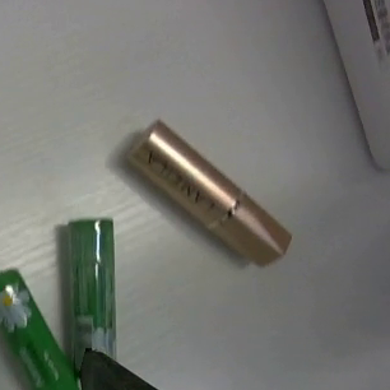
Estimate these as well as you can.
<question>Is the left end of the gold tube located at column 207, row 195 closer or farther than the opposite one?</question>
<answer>closer</answer>
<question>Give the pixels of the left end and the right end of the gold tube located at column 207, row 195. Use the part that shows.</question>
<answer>column 139, row 137 and column 279, row 258</answer>
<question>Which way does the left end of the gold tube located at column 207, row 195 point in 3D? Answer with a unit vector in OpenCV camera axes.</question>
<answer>[-0.70, -0.64, -0.30]</answer>
